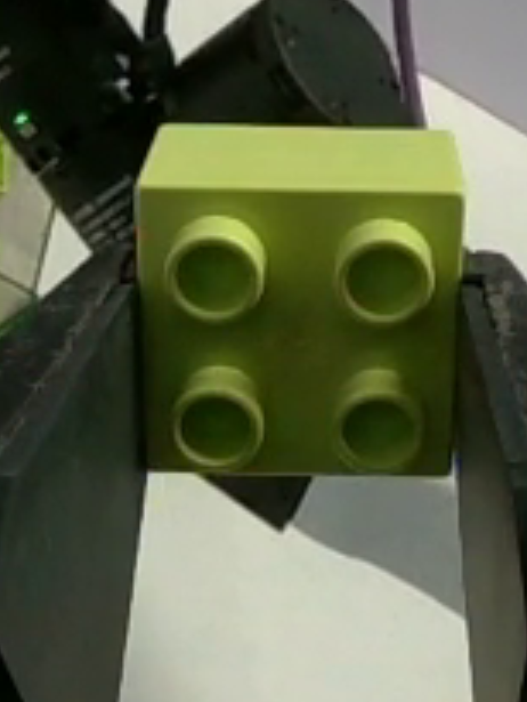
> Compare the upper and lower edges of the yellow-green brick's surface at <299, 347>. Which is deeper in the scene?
lower
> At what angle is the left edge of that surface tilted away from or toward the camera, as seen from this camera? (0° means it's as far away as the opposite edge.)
2 deg away
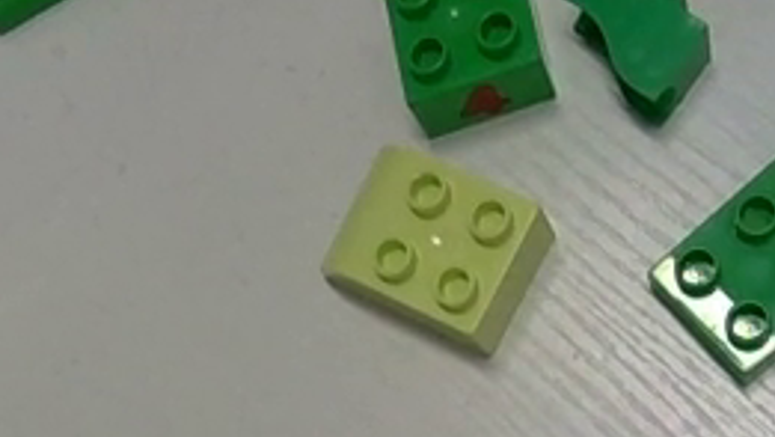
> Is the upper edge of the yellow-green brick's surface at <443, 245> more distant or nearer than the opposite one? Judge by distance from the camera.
more distant
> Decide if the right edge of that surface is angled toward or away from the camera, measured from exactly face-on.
toward
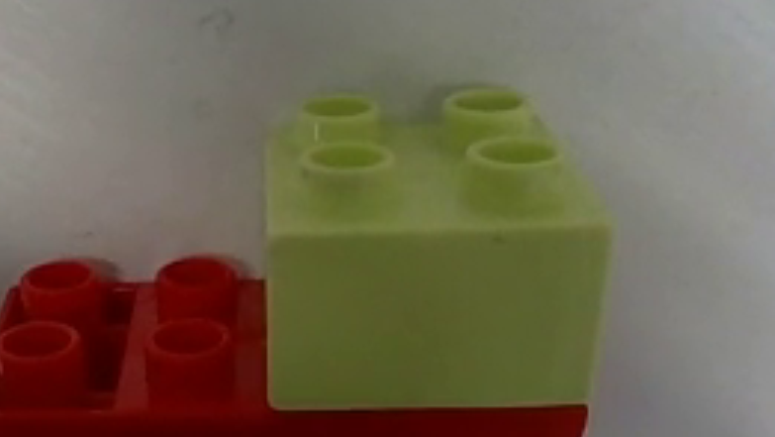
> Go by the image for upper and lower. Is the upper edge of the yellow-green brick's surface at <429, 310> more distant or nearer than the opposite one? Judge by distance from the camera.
nearer
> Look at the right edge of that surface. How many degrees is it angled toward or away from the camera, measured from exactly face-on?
9 deg away
